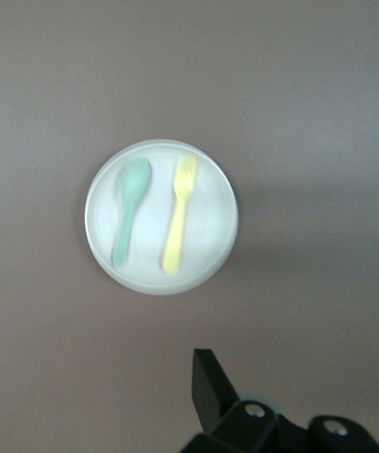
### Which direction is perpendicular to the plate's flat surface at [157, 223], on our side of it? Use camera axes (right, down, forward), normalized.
[0.15, 0.14, -0.98]

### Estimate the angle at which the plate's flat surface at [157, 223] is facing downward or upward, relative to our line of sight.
Downward by 7 degrees.

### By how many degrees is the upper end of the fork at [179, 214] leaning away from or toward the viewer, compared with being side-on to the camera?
Toward the viewer by 6 degrees.

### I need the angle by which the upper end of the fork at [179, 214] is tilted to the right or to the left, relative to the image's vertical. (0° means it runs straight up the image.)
To the right by 10 degrees.

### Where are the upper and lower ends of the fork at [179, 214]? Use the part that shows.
[189, 153] and [169, 274]

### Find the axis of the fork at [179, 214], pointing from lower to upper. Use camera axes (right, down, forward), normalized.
[0.17, -0.98, -0.12]

